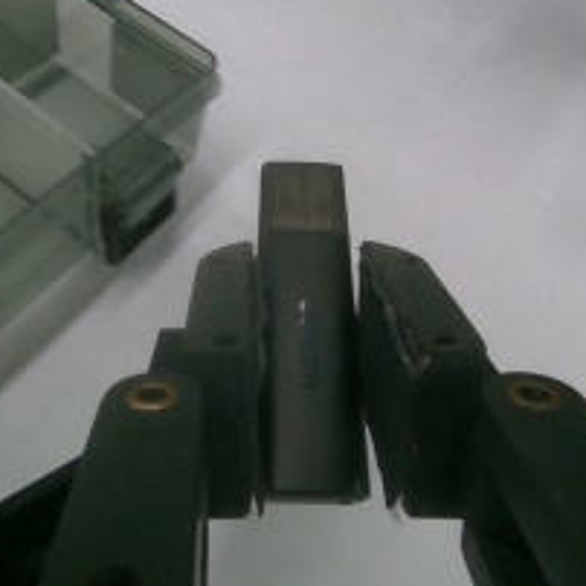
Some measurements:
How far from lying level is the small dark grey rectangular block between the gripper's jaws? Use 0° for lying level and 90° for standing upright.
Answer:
10°
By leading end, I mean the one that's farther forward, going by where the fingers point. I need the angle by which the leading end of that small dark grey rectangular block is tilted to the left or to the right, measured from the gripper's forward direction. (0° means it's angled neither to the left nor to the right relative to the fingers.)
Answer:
2° to the right
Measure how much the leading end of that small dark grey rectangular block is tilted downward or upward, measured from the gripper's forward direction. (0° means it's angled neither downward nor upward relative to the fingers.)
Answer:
31° upward
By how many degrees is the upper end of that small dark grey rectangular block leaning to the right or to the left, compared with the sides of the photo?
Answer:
3° to the left
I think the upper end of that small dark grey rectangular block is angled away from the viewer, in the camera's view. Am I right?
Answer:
yep
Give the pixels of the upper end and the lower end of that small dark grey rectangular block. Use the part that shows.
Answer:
303,161 and 320,503
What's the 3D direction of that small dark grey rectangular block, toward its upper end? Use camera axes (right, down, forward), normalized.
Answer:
[-0.02, -0.78, 0.62]
